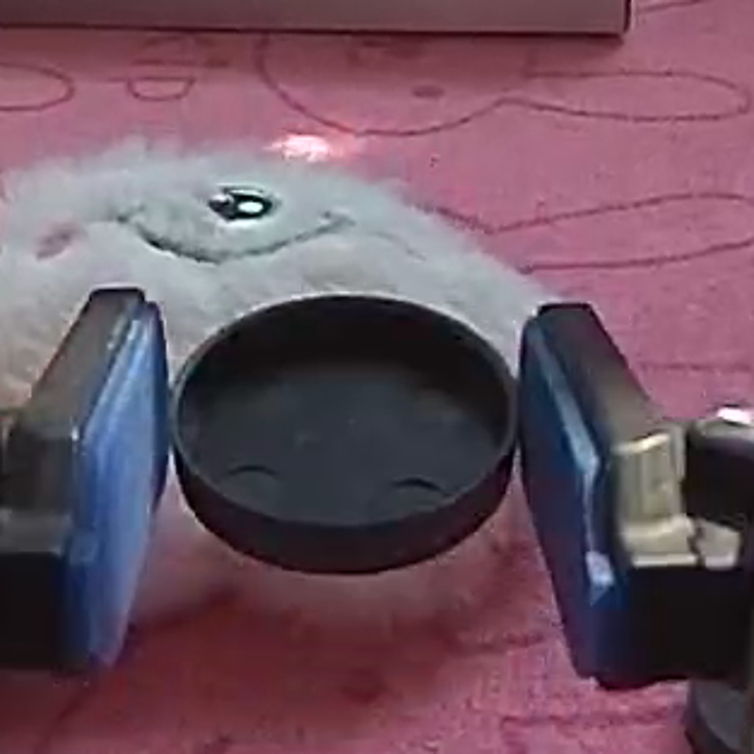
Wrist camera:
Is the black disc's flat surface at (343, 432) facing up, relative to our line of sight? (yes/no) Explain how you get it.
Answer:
Normal (right, down, forward): (0.01, -0.64, -0.77)
Result: Yes
